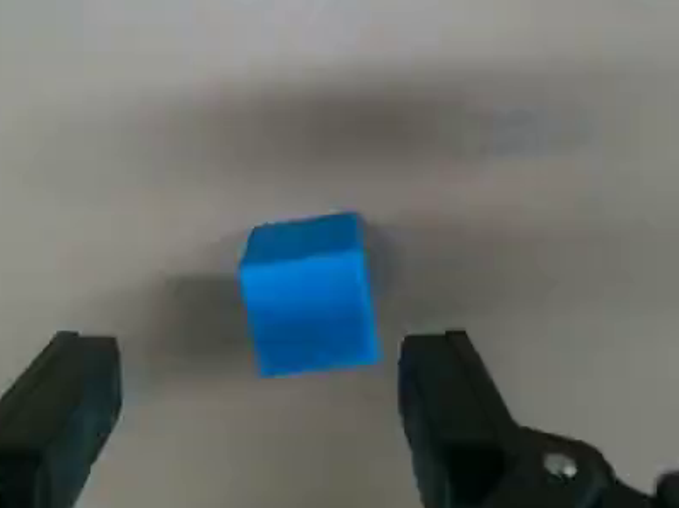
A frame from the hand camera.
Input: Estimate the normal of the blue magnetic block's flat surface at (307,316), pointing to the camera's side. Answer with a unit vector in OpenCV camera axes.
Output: x=-0.02, y=0.31, z=-0.95
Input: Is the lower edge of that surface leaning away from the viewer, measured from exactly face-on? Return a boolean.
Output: True
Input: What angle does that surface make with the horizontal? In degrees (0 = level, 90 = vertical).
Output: 5 degrees
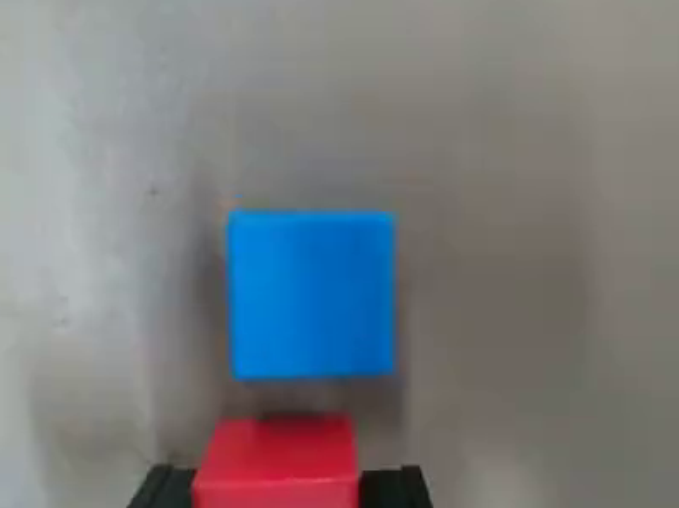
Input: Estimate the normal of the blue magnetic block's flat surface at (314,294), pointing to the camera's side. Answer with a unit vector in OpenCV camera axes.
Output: x=0.09, y=0.06, z=-0.99
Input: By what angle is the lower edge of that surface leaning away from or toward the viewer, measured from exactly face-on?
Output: 7 degrees away from the viewer
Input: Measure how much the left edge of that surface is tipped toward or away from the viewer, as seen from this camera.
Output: 3 degrees toward the viewer
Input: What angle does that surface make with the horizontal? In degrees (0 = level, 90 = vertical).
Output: 2 degrees
